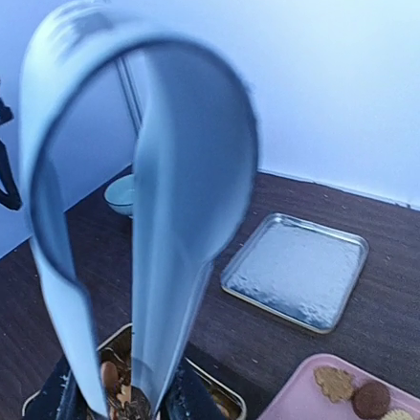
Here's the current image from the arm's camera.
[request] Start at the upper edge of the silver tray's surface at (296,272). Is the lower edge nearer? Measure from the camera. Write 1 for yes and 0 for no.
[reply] 1
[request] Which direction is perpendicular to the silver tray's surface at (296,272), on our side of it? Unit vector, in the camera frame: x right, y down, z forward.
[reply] [-0.12, -0.79, -0.60]
